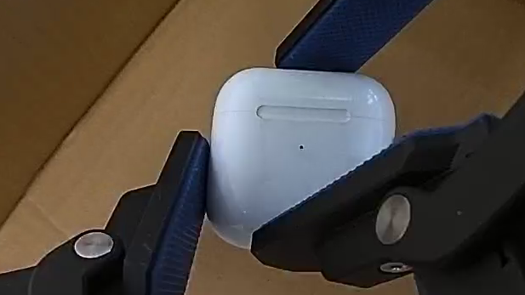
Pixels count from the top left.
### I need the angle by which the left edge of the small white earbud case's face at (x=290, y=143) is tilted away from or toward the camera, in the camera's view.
Toward the camera by 7 degrees

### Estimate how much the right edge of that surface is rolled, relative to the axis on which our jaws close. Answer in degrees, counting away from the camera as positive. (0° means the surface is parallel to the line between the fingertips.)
7

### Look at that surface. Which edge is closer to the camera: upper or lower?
The lower edge

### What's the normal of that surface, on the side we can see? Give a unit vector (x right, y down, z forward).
x=0.06, y=-0.28, z=-0.96

